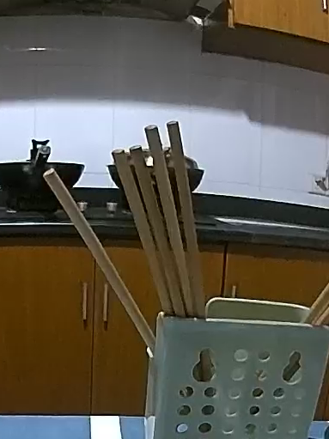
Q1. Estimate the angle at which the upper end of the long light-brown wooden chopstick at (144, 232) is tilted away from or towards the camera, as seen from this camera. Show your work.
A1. Ends: upper (116, 149); lower (170, 315)
Axis, lower to upper (right, down, forward): (-0.25, -0.88, -0.41)
Result: 26° towards.

